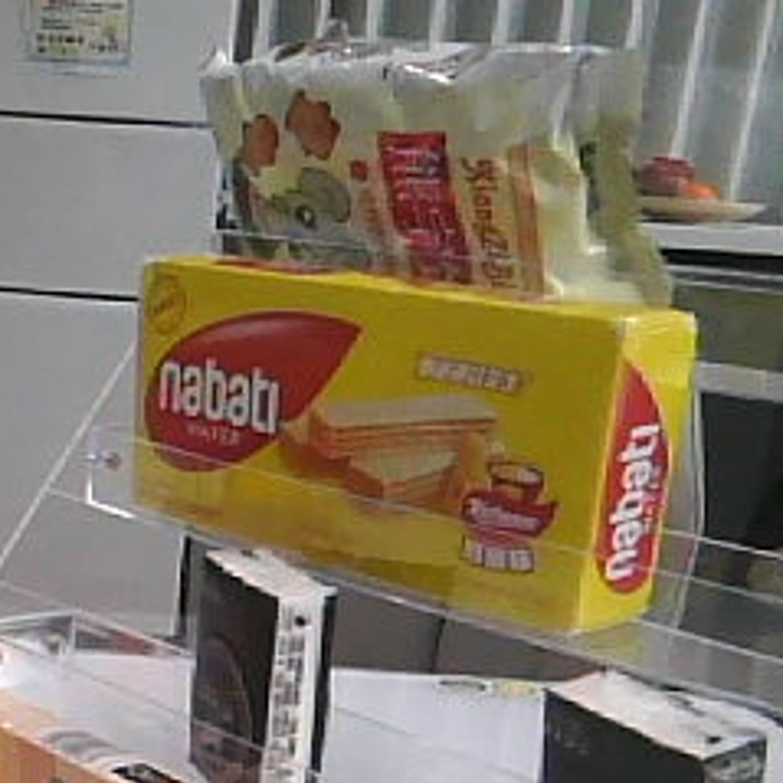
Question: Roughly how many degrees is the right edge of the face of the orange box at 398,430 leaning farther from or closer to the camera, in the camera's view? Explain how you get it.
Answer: Normal (right, down, forward): (-0.63, 0.06, -0.77)
Result: 39 degrees closer

